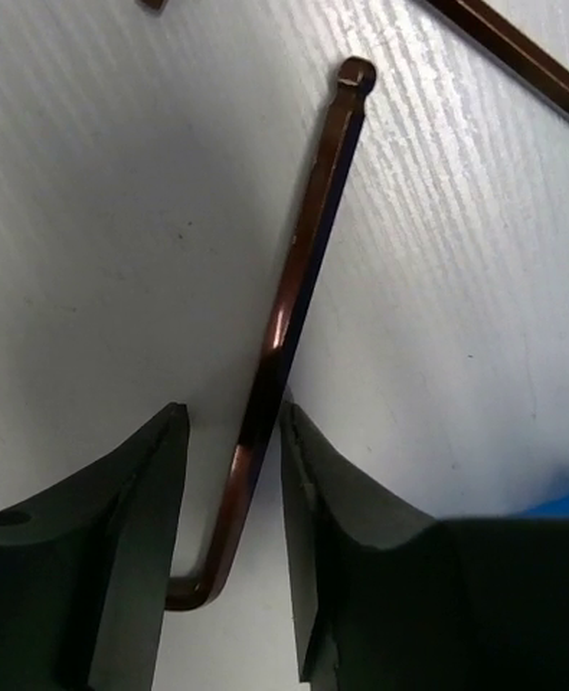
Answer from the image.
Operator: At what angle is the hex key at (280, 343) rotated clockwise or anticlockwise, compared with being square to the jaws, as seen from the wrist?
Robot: 14 deg clockwise
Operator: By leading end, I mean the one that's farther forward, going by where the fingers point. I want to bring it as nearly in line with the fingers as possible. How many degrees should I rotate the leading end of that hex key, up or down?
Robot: turn it 65 deg down
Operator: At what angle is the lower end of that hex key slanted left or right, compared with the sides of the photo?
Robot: 16 deg left
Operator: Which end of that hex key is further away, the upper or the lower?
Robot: lower
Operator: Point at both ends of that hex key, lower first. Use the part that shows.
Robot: (202, 620) and (361, 59)
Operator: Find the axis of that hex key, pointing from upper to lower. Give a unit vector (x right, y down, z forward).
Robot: x=-0.25, y=0.88, z=0.40
